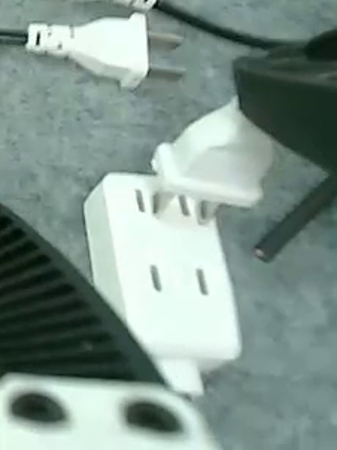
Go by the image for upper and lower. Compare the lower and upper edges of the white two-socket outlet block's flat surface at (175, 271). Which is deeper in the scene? Upper.
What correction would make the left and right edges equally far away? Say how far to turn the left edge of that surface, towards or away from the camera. Turn it 25° away from the camera.
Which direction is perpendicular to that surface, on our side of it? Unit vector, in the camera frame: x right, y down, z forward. x=0.40, y=-0.37, z=-0.84
